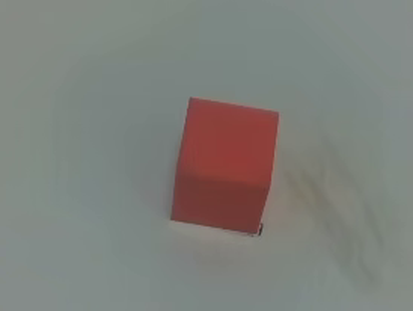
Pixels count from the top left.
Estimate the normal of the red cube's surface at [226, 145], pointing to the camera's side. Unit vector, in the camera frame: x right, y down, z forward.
x=0.05, y=-0.47, z=-0.88

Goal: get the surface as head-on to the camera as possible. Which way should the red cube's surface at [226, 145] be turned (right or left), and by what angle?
turn it left by 4°

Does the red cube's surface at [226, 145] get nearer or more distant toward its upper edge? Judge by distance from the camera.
more distant

